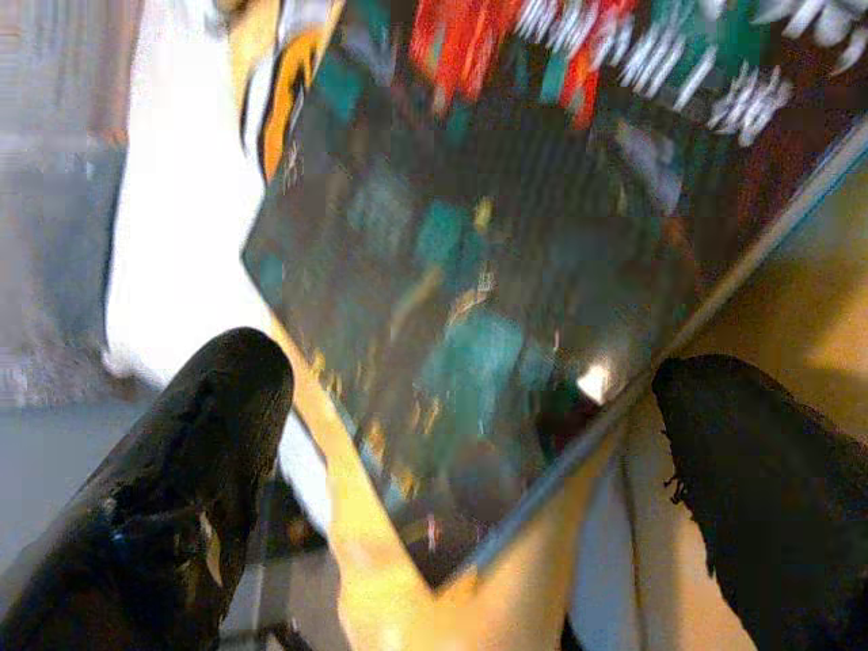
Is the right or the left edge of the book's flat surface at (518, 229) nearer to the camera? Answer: Right.
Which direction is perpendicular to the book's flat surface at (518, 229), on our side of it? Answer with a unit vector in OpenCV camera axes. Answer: [-0.75, 0.04, -0.66]
